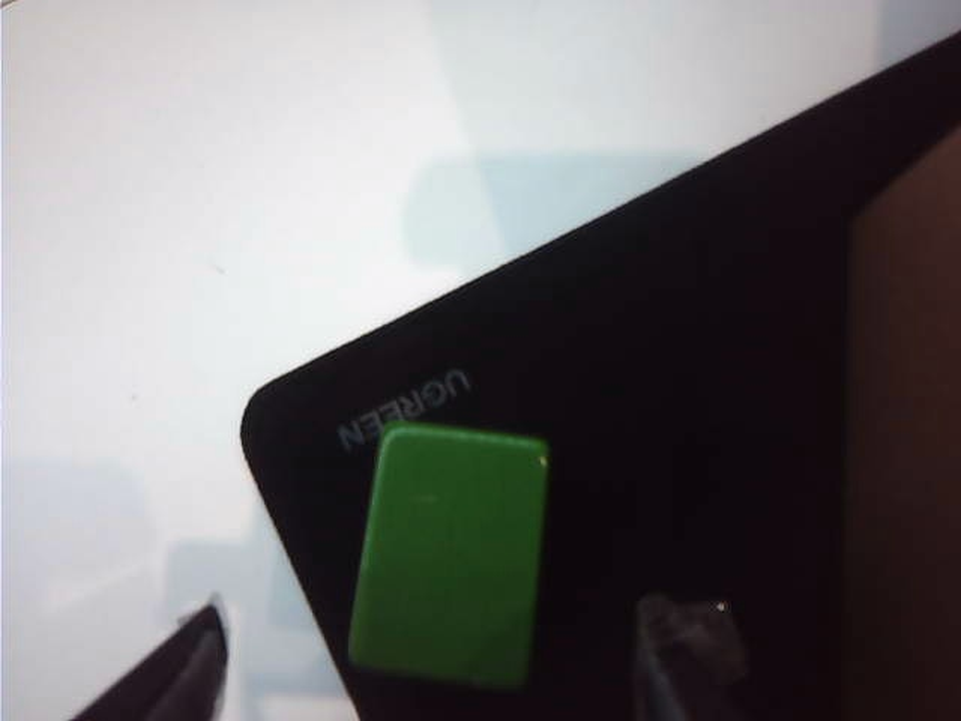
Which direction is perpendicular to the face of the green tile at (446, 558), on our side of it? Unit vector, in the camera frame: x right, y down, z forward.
x=-0.08, y=-0.16, z=-0.98
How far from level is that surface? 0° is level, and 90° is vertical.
1°
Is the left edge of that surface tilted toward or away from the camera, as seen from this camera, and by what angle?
8° away
